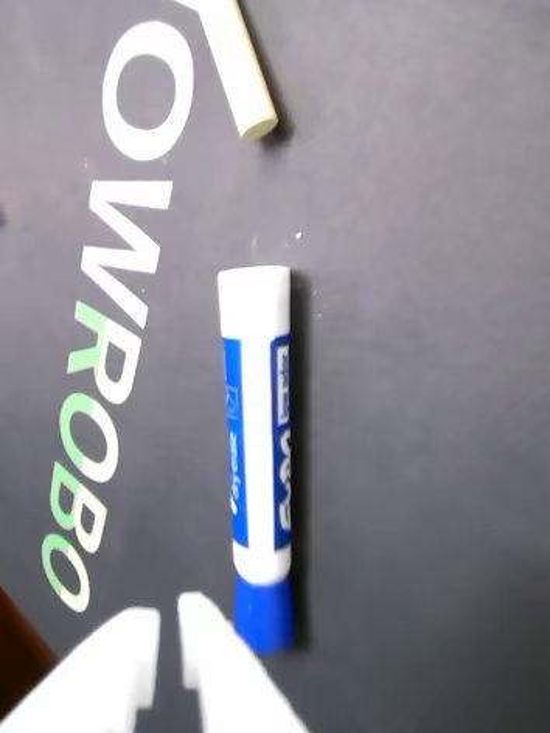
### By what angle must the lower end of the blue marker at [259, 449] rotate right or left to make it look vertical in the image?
Turn it left by 1 degree.

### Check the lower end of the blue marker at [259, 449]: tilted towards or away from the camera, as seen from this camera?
Away from the camera.

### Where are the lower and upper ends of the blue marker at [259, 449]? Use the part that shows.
[261, 652] and [257, 267]

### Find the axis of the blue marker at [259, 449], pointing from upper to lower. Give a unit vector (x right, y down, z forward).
x=0.00, y=0.97, z=0.26

